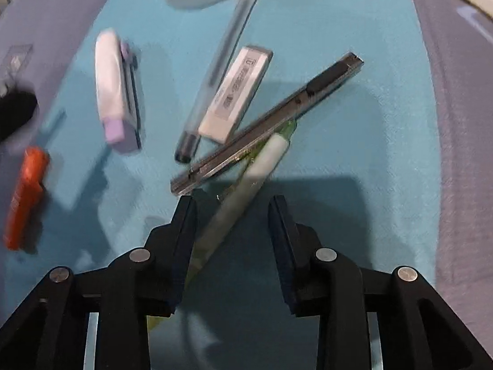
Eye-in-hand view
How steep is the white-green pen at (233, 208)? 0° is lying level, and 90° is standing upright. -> 3°
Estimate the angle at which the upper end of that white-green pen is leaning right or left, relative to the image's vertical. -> Right by 36°
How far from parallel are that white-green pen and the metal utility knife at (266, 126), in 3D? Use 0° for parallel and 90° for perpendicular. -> 19°
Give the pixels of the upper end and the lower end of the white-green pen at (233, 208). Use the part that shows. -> (284, 134) and (179, 280)
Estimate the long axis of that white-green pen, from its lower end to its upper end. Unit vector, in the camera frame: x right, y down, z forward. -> [0.57, -0.82, 0.07]
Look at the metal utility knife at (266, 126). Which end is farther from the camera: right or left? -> The right end
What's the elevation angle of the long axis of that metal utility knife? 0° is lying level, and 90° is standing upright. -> 0°
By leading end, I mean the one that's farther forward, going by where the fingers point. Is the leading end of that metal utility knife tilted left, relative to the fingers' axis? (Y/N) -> N
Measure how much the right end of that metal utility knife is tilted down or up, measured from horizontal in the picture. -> Up by 36°
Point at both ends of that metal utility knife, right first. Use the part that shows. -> (359, 57) and (172, 193)
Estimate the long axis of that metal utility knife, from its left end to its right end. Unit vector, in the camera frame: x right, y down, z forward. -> [0.80, -0.59, 0.07]
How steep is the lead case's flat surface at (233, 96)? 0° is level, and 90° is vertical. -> 2°
